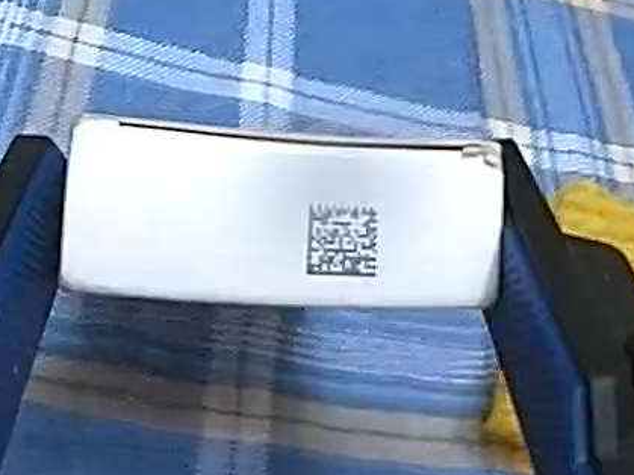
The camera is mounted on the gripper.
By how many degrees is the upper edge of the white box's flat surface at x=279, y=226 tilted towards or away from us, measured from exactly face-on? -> 0 degrees
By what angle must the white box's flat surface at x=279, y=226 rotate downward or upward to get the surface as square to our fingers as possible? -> Turn it 34 degrees down
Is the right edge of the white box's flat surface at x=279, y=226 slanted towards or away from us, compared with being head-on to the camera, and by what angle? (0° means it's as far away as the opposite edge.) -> 3 degrees away
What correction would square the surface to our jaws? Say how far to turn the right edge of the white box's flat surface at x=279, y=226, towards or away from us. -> Turn it 2 degrees towards us
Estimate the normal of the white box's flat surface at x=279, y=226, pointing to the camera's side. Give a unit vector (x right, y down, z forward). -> (0.09, 0.01, -1.00)
